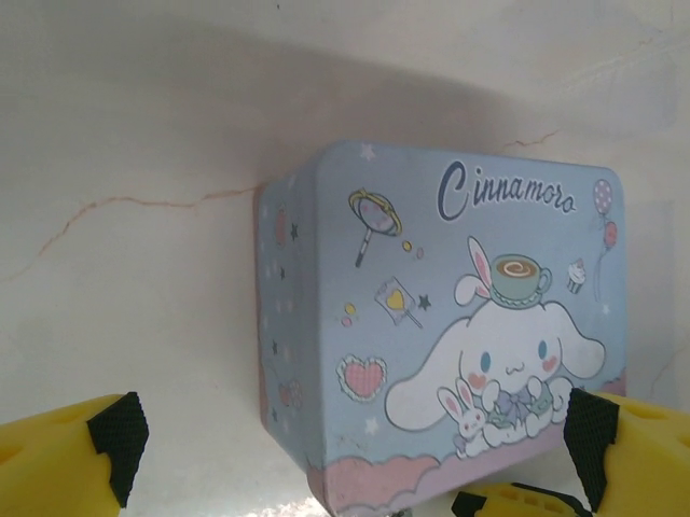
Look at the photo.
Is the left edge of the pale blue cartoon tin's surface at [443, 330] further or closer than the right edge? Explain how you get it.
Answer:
Normal (right, down, forward): [0.48, -0.01, -0.88]
Result: closer
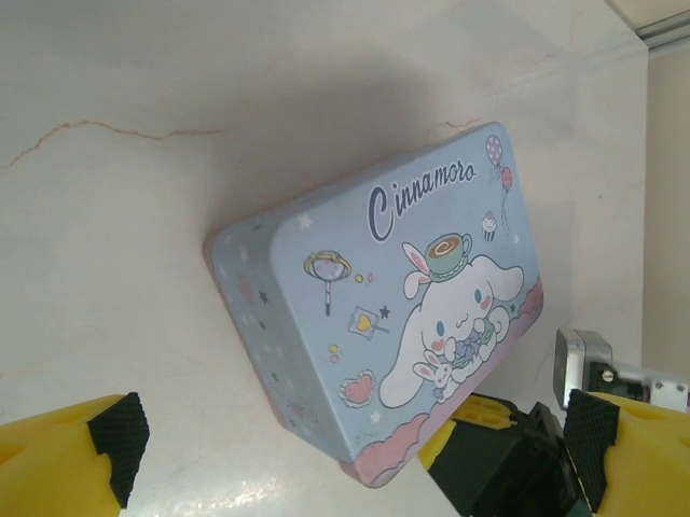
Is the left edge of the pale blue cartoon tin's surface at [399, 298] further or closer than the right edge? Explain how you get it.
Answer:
Normal (right, down, forward): [0.61, 0.01, -0.79]
Result: closer
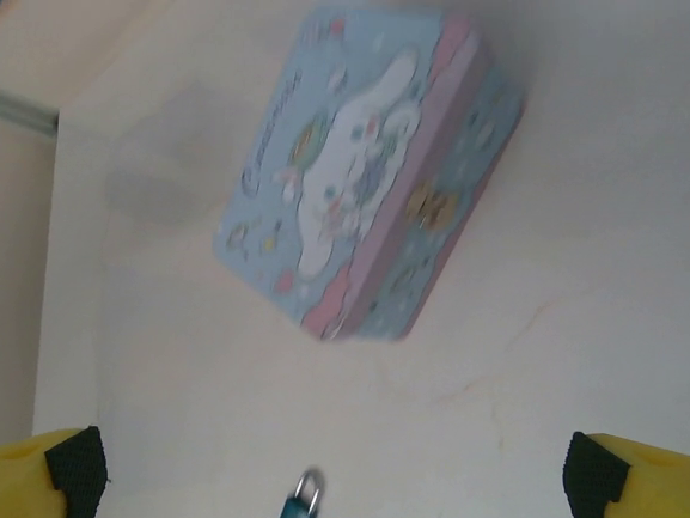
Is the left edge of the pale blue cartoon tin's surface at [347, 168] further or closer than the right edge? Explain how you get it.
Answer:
Normal (right, down, forward): [-0.59, -0.18, -0.78]
Result: further
